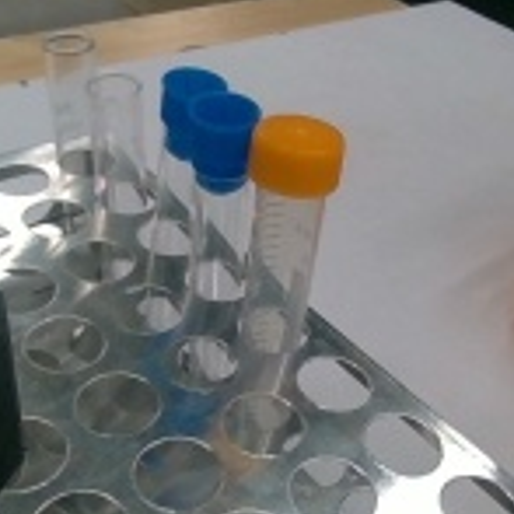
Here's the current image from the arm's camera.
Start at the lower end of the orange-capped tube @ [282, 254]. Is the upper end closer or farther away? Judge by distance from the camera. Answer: Closer
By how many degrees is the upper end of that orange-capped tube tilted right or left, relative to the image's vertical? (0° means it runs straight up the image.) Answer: 9° right
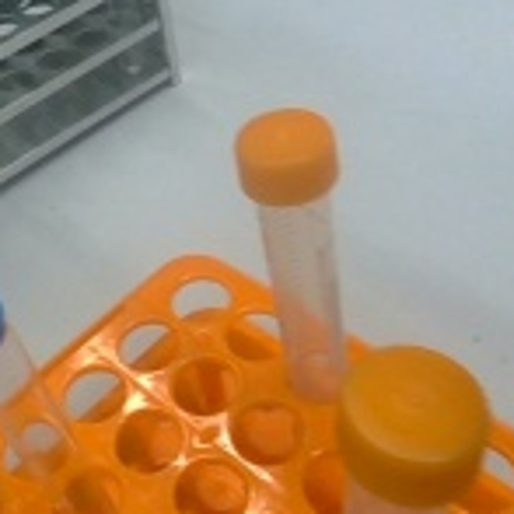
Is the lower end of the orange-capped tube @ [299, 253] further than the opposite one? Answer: Yes
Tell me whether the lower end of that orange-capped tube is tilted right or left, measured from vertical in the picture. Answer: Right
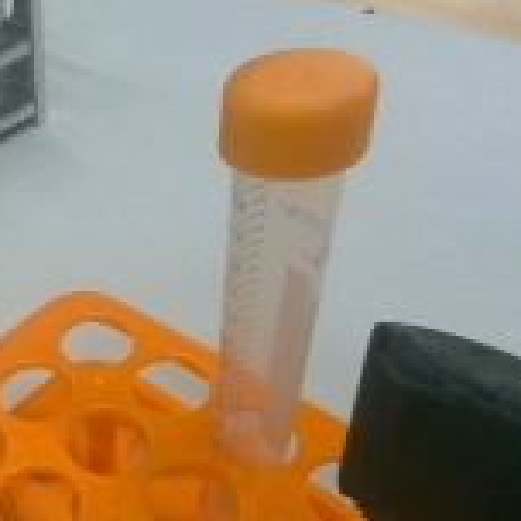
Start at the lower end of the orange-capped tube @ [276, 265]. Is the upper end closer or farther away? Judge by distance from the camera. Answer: Closer
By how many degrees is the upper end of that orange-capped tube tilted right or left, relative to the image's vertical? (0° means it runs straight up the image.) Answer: 8° right
